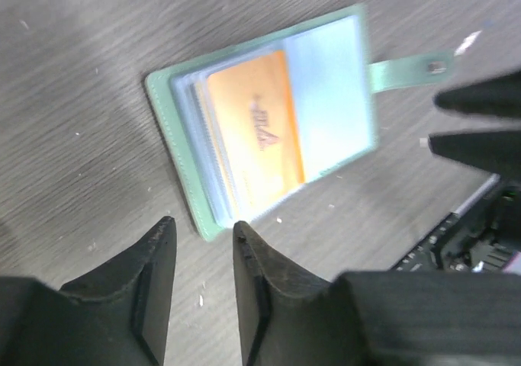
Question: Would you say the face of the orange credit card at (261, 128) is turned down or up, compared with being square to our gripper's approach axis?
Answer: Up.

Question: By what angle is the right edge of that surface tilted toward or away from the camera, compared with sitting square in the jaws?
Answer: Away by 29°.

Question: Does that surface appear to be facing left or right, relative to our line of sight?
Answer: Right.

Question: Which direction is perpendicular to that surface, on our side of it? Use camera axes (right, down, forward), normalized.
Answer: [0.62, 0.21, -0.76]

